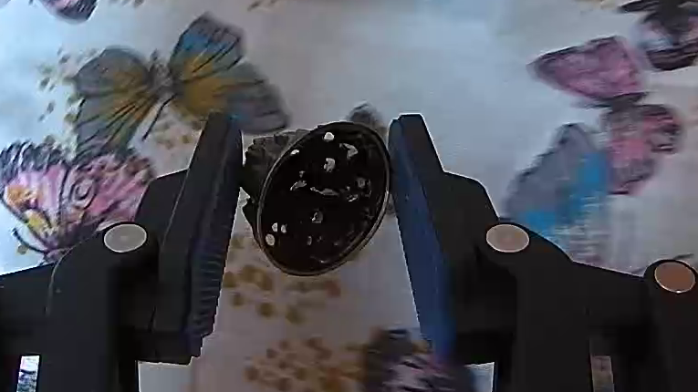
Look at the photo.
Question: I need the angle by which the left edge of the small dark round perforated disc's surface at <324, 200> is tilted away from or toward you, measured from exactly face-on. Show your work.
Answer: Normal (right, down, forward): (0.45, 0.39, -0.81)
Result: 27° toward

